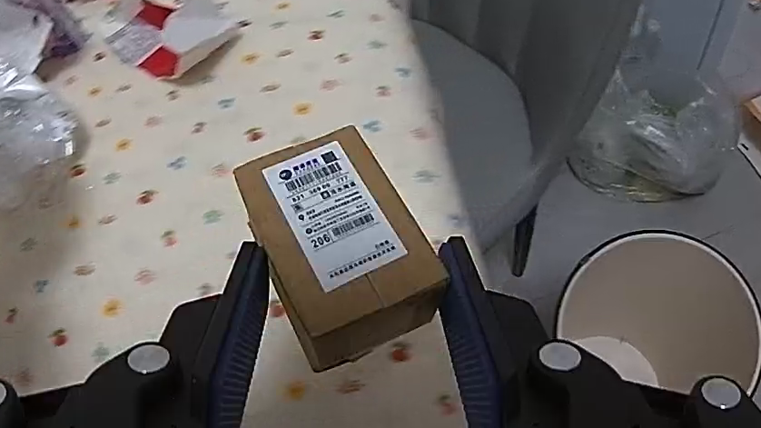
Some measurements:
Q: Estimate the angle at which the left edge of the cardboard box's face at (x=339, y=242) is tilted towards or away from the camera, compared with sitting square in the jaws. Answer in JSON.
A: {"direction": "away", "degrees": 2}
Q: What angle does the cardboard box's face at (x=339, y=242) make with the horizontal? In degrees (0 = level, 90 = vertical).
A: 6°.
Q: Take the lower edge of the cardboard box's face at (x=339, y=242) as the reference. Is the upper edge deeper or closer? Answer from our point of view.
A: Deeper.
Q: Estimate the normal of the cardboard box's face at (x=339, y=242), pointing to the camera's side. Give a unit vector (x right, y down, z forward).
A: x=0.02, y=-0.47, z=-0.88
